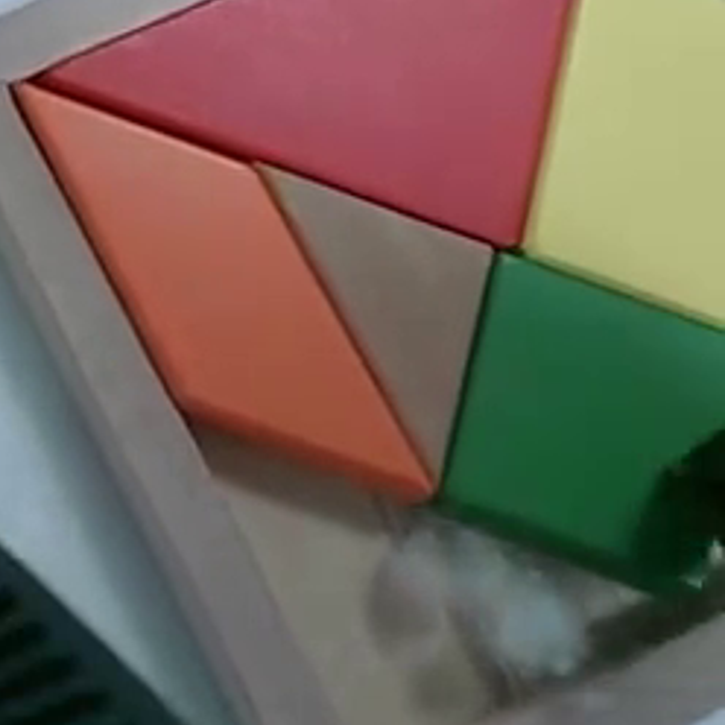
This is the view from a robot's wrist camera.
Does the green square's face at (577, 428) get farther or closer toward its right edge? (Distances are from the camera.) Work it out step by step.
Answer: Normal (right, down, forward): x=0.41, y=-0.14, z=-0.90
Result: farther
